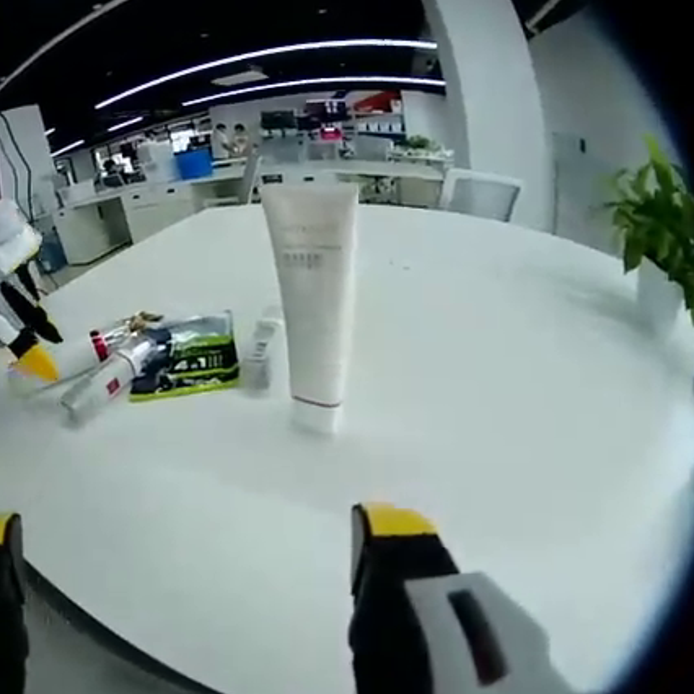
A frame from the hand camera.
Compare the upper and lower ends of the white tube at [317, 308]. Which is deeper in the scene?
The lower end
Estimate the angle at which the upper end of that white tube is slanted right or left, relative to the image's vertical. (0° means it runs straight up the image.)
Left by 1 deg
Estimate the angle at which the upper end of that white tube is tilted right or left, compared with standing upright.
Right by 1 deg
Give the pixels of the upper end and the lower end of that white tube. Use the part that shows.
[308, 184] and [314, 433]
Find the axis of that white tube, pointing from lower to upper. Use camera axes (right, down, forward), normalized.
x=0.05, y=-0.87, z=-0.50
